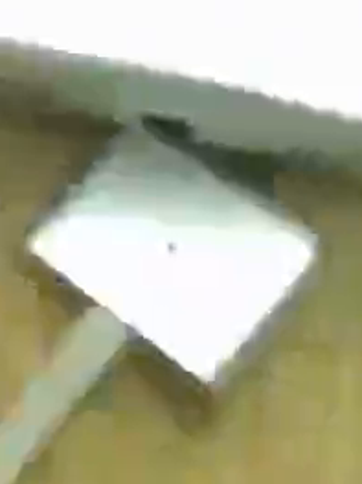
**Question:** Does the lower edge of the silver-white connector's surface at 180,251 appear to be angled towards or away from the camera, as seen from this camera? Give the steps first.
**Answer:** Normal (right, down, forward): (0.07, -0.17, -0.98)
Result: Towards.

